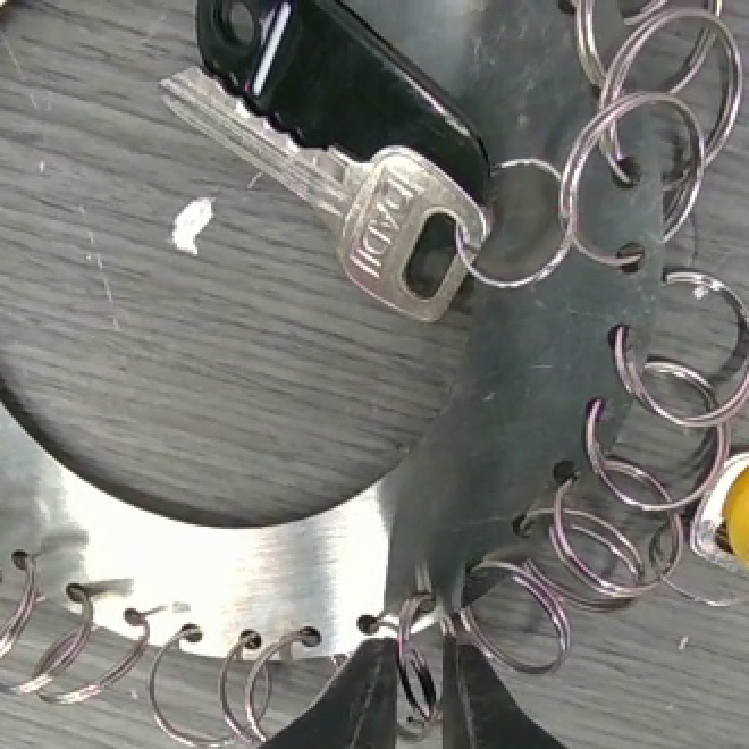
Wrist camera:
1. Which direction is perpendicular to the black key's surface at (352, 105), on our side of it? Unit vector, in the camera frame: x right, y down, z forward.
x=-0.24, y=0.27, z=-0.93
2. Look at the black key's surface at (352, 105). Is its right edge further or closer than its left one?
Closer
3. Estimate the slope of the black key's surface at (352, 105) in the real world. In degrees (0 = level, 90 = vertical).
6 deg
